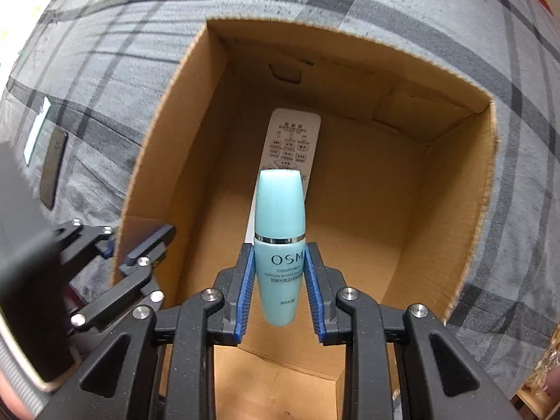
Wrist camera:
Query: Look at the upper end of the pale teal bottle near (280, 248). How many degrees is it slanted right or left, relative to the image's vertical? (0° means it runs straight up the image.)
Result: Right by 1 degree.
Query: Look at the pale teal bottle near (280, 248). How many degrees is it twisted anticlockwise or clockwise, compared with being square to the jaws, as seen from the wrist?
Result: Clockwise by 1 degree.
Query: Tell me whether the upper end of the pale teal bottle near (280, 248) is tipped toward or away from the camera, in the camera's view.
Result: Toward.
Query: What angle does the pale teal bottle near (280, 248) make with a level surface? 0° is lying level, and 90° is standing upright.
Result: 14 degrees.
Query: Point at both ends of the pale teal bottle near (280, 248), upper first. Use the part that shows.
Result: (282, 169) and (278, 326)
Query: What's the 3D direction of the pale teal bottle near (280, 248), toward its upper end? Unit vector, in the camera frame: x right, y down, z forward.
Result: (0.02, -0.97, -0.25)
